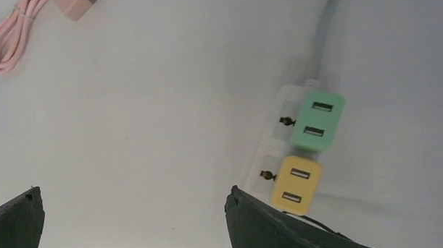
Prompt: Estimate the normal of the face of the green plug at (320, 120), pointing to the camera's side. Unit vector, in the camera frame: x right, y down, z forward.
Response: (-0.13, -0.16, -0.98)

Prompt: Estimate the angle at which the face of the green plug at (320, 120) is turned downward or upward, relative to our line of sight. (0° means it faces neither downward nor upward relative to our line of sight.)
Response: upward by 10 deg

